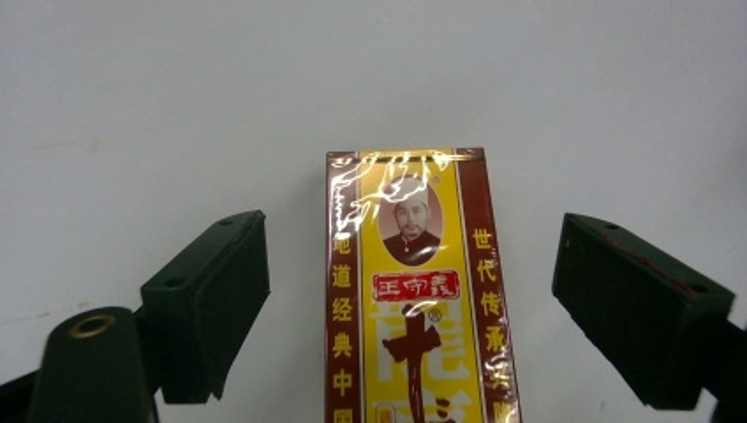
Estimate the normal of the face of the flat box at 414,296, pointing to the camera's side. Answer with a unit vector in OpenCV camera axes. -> x=0.01, y=-0.33, z=-0.95
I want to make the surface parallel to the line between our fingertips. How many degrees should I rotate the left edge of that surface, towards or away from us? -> 0°.
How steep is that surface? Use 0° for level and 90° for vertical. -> 0°.
